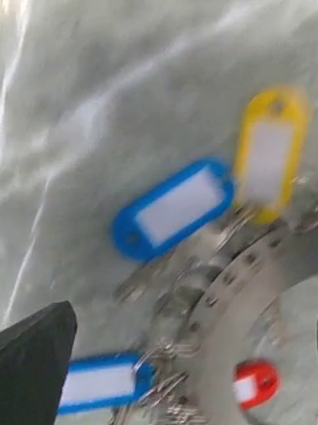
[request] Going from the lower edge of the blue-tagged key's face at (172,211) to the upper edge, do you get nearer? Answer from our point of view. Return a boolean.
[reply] True
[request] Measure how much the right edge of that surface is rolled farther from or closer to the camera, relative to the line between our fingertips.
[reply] 19 degrees farther
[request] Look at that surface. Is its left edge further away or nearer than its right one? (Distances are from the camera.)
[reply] Nearer
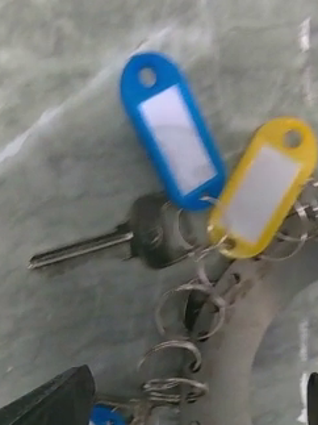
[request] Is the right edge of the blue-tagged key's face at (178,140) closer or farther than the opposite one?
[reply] Farther
